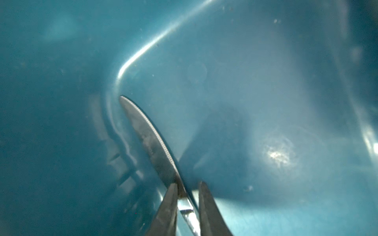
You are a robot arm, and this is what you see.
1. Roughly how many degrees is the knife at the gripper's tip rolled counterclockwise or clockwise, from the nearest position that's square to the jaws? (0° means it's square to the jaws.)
Counterclockwise by 33°
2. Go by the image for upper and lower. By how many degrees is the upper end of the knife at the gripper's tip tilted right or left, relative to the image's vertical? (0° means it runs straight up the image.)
Left by 30°
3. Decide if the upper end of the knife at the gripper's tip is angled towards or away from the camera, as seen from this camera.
Towards the camera
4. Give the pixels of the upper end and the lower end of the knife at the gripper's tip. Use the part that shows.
<124, 94> and <203, 232>
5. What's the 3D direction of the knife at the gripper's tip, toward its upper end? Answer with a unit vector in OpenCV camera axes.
[-0.50, -0.86, -0.08]
